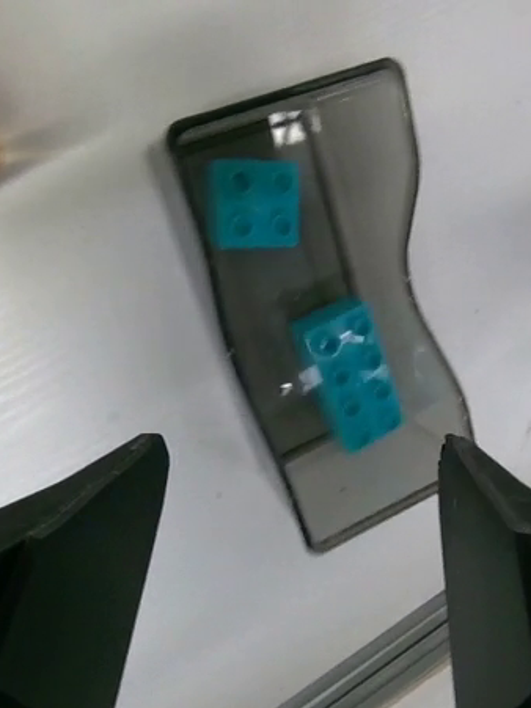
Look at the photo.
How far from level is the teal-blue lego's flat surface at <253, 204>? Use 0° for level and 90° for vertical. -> 1°
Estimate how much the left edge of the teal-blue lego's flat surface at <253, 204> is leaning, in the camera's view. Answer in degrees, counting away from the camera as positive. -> -18
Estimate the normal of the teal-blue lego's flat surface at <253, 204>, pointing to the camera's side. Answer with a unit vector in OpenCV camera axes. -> [0.33, 0.24, -0.91]
